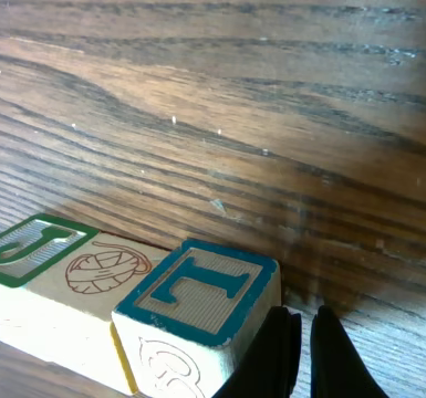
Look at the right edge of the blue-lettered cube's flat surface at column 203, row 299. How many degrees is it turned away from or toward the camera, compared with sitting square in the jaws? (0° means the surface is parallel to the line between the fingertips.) Toward by 2°.
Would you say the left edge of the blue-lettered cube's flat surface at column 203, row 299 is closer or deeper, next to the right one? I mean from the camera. Deeper.
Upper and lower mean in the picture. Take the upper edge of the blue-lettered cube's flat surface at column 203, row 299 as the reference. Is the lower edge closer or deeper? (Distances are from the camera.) Closer.
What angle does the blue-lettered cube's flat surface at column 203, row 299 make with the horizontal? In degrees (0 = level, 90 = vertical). 84°.
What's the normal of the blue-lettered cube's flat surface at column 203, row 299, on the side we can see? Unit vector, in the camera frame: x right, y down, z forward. (-0.15, -0.81, -0.56)
